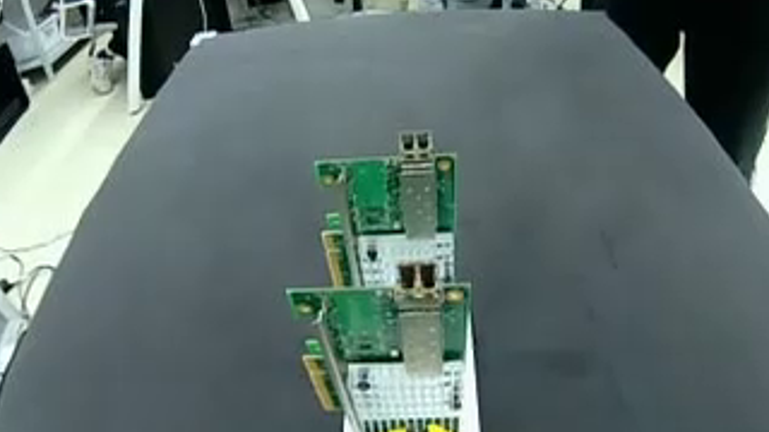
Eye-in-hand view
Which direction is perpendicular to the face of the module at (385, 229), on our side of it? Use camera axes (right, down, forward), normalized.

x=-0.18, y=0.53, z=-0.83

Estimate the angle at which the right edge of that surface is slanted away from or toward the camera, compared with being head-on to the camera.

toward the camera by 13 degrees

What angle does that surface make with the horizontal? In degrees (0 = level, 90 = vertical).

79 degrees

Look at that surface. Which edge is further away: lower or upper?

the lower edge

